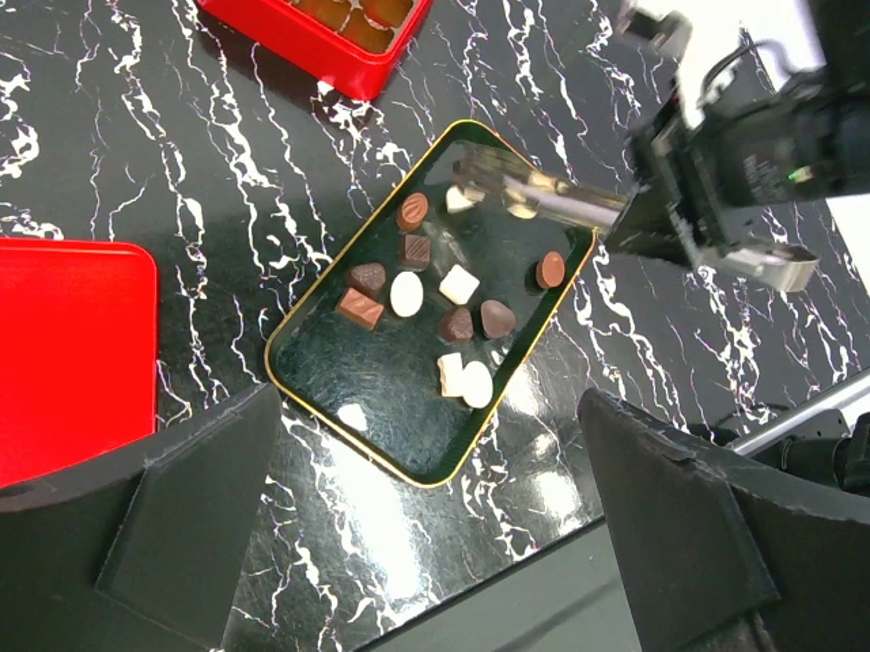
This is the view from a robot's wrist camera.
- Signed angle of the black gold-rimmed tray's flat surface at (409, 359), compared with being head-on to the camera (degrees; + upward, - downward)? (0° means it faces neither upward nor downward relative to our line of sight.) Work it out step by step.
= Normal (right, down, forward): (0.33, -0.22, -0.92)
Result: 10
